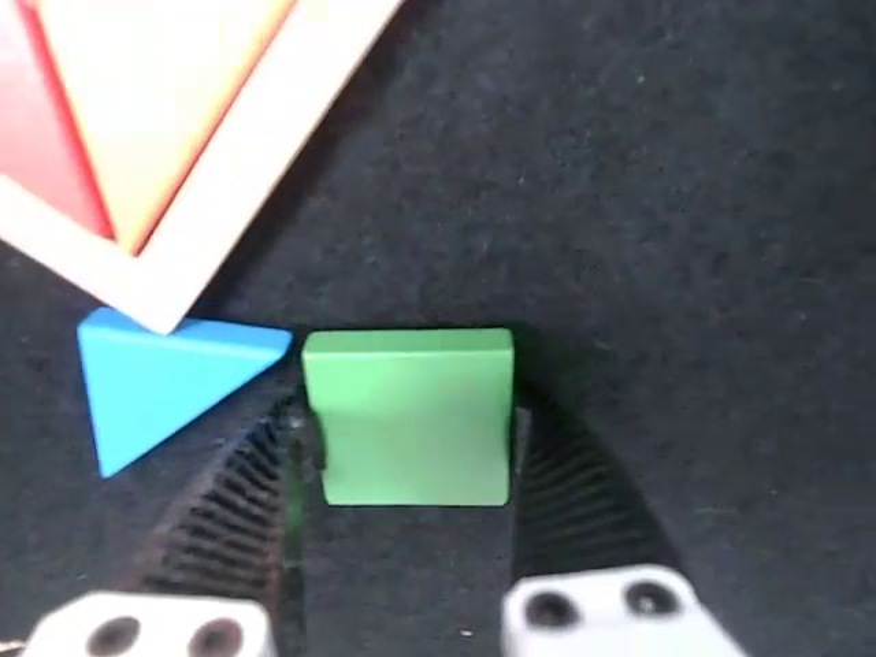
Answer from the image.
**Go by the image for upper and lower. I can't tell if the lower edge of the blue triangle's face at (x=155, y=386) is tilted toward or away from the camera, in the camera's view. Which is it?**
away

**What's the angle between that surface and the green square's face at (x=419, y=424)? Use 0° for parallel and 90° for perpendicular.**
1°

